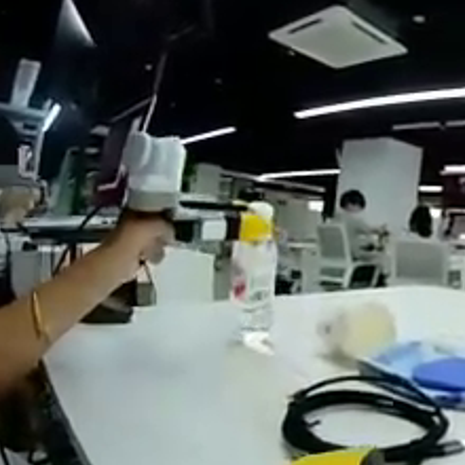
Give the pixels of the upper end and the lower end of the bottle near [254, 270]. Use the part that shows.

[257, 201] and [256, 339]

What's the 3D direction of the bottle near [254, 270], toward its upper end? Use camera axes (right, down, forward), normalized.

(0.03, -0.97, -0.23)

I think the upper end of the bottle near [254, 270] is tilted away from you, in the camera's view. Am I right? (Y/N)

N

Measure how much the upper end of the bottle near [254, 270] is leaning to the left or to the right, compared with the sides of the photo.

0°.

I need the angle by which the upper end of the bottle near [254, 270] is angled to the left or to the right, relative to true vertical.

Left by 1°.

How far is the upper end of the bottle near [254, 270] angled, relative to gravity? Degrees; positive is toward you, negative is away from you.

13

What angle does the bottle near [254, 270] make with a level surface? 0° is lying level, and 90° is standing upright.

77°.

